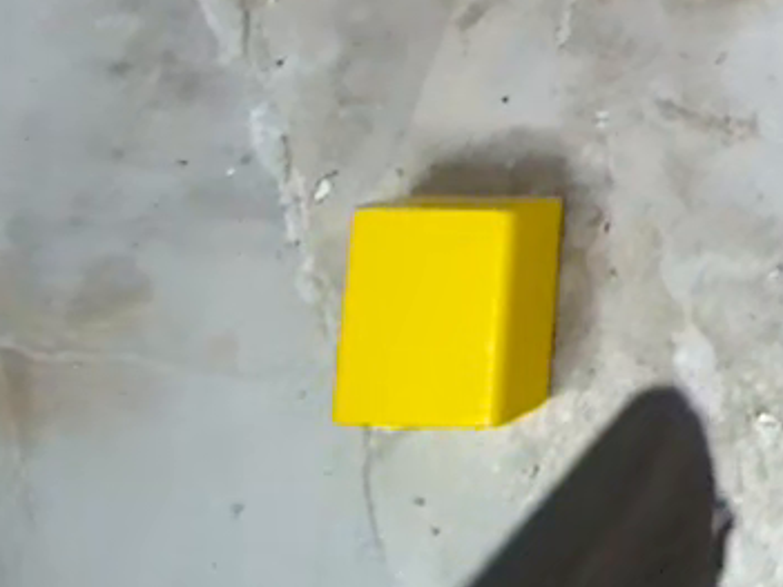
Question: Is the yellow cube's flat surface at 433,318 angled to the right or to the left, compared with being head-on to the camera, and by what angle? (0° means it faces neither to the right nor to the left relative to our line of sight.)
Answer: 33 deg left.

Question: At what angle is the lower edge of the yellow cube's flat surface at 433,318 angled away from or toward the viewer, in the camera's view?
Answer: 10 deg away.

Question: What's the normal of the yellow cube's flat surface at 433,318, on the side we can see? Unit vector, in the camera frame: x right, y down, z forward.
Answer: x=-0.56, y=0.13, z=-0.81

